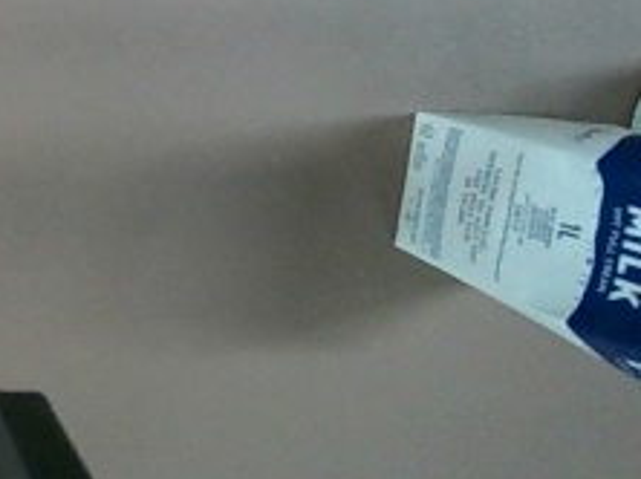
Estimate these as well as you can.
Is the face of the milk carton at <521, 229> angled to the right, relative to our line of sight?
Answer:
no
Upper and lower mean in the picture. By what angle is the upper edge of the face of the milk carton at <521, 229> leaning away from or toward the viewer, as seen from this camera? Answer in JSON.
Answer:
{"direction": "away", "degrees": 3}
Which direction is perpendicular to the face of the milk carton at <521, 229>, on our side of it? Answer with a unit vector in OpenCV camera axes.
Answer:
x=-0.83, y=-0.03, z=-0.56
